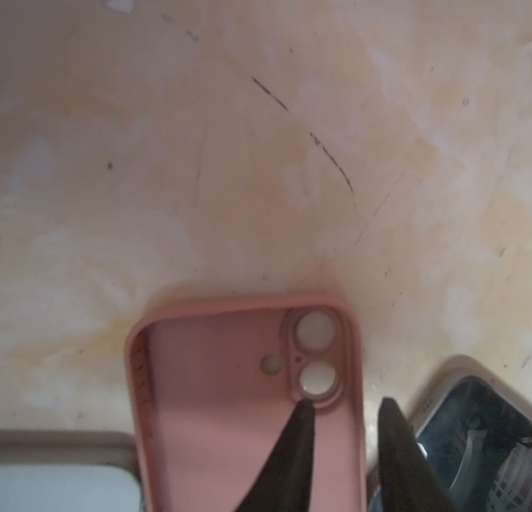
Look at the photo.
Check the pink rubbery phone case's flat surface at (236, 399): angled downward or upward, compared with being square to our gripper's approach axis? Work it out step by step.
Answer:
Normal (right, down, forward): x=-0.10, y=0.14, z=-0.99
Fingers: x=0.22, y=-0.45, z=0.86
Result: upward
